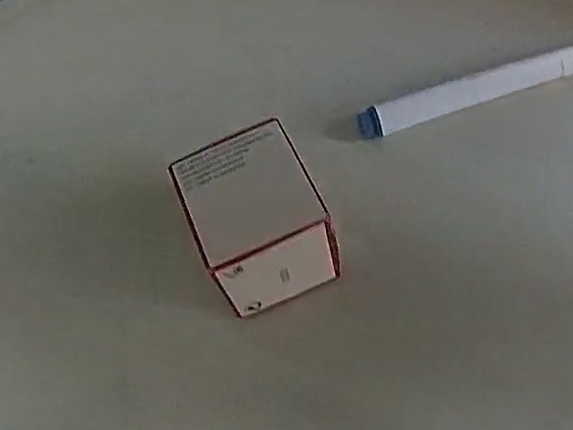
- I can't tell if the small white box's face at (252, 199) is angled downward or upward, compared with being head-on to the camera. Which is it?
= Upward.
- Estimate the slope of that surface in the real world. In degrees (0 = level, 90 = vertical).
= 1 degree.
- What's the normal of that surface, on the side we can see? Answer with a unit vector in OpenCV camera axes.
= (-0.13, -0.49, -0.86)
